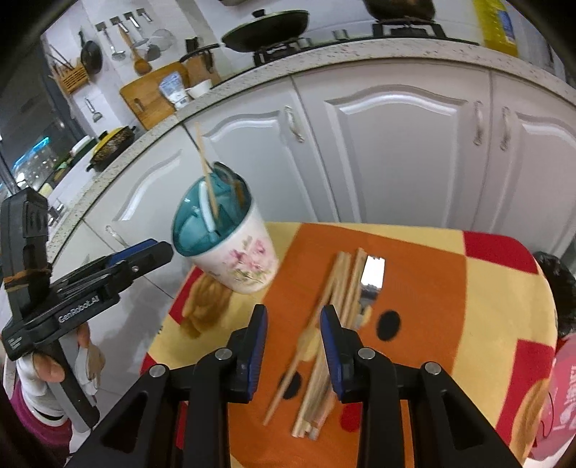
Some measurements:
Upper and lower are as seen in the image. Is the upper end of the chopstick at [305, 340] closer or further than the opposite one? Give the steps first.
Ends: upper [341, 252]; lower [263, 424]
Axis, lower to upper (right, down, forward): [0.42, -0.76, 0.50]
Result: Further
